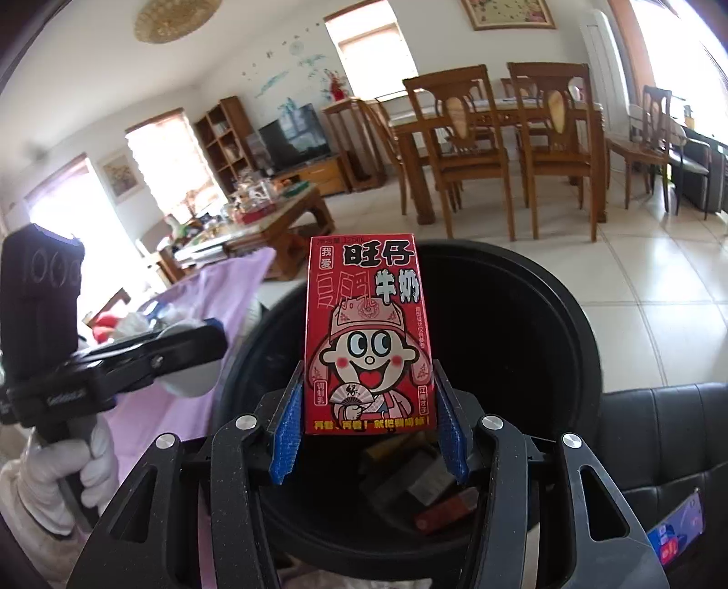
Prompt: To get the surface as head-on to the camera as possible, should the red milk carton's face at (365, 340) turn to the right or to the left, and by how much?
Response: turn it 1 degree right

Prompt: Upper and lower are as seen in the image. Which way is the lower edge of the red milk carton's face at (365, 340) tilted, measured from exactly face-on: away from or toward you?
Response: toward

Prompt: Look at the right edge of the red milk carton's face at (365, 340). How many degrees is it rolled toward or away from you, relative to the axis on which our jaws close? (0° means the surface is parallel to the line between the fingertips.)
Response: 1 degree toward

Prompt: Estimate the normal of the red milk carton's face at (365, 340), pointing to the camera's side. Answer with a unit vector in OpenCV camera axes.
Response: (-0.01, -0.42, -0.91)

